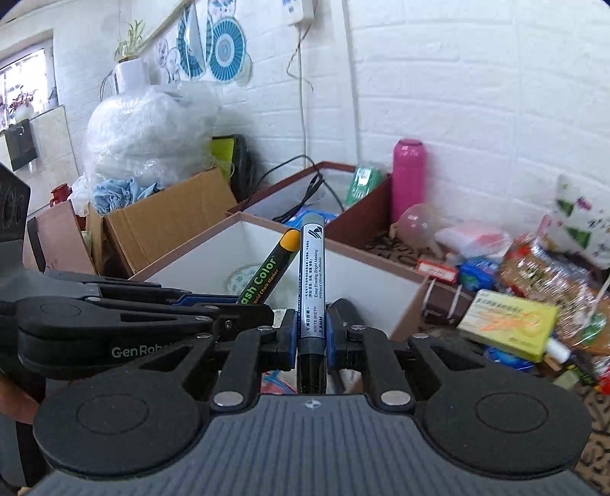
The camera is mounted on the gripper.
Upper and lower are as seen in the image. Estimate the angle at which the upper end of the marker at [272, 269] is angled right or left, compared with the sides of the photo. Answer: 35 deg right.
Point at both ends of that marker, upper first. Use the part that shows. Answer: [299, 231] and [246, 308]
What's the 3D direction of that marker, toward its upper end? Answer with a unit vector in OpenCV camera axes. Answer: (0.57, -0.82, 0.10)
